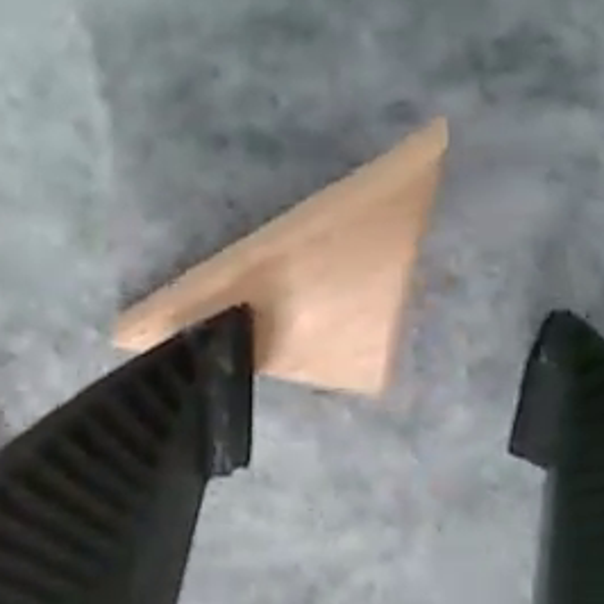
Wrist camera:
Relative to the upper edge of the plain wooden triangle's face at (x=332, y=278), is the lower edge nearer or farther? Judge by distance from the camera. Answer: farther
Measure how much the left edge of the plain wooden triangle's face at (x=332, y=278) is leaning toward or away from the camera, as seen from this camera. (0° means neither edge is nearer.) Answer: 4 deg away
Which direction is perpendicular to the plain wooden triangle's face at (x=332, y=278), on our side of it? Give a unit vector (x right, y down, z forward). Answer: x=-0.09, y=0.49, z=-0.86
